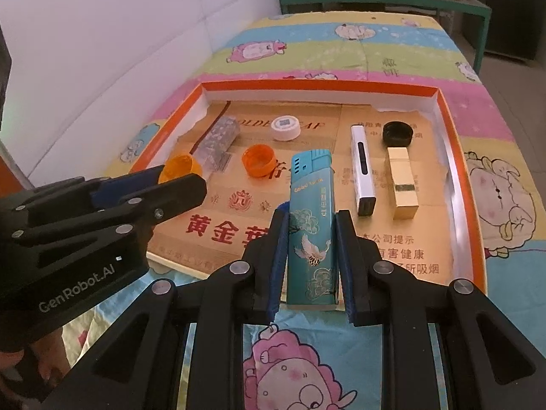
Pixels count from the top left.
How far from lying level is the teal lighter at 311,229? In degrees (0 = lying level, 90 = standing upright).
10 degrees.
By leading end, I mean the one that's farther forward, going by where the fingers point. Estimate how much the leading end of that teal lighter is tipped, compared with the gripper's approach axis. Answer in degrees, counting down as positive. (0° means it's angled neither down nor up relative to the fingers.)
-39
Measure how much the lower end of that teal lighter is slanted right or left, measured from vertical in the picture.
0 degrees.
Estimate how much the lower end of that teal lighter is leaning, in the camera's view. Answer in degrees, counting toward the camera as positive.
20
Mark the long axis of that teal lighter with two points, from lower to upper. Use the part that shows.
310,308 and 312,149
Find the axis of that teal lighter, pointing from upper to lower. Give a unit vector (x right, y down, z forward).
[-0.08, 0.92, -0.39]
